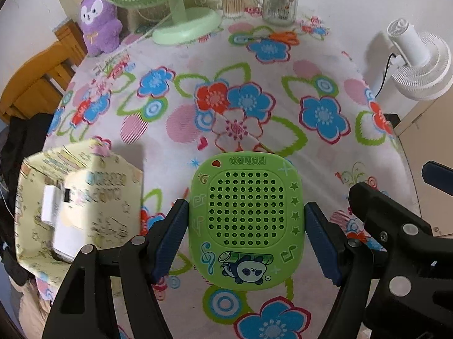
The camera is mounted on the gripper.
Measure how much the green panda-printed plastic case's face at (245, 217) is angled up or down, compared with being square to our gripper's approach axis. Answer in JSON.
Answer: {"direction": "up", "degrees": 36}
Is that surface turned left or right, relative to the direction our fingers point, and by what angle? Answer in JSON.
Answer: {"direction": "left", "degrees": 1}
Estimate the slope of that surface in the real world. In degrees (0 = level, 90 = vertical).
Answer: 4°
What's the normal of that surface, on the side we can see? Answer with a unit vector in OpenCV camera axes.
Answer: x=-0.10, y=-0.26, z=-0.96
